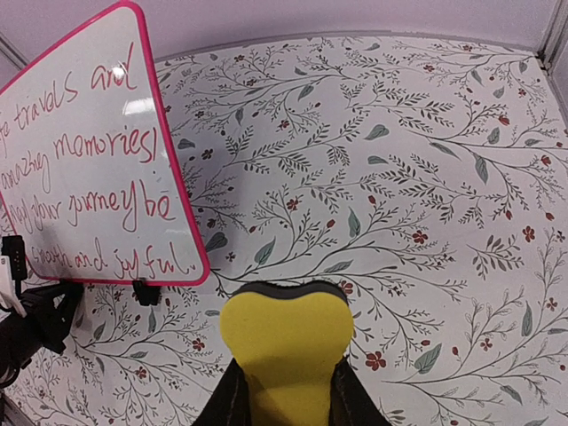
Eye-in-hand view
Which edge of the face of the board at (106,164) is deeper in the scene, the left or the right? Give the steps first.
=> Normal (right, down, forward): [-0.18, 0.38, -0.91]
Result: left
